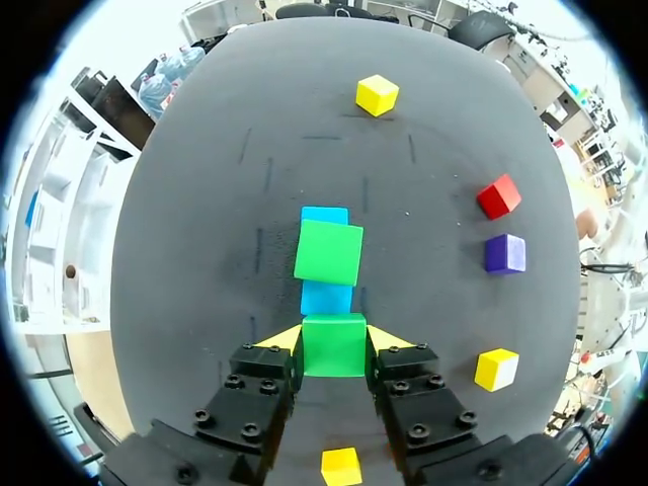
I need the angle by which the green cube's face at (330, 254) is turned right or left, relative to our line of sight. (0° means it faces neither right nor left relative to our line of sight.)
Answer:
0°
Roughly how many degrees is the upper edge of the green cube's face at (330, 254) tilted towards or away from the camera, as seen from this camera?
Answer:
9° away from the camera
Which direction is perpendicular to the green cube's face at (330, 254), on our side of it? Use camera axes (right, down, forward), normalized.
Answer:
x=-0.02, y=-0.20, z=-0.98
